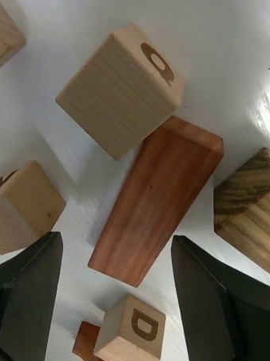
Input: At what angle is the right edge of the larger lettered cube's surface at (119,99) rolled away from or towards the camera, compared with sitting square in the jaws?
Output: 13° towards the camera.
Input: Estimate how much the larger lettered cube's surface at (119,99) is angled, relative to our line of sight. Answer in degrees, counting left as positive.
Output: 13
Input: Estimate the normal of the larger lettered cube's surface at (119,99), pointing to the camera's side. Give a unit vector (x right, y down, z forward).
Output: (-0.17, 0.47, -0.86)
